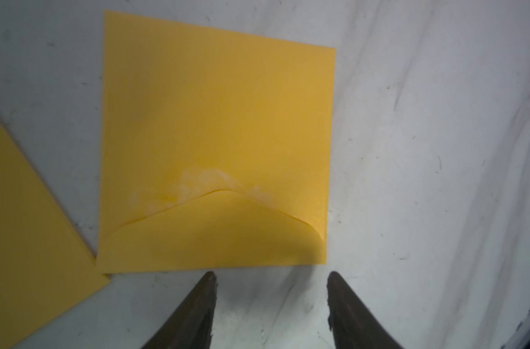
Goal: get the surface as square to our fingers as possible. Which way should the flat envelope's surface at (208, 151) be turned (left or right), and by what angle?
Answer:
Turn it 11° left.
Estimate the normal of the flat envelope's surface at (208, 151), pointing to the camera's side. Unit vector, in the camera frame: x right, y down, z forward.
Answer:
[0.13, 0.04, -0.99]
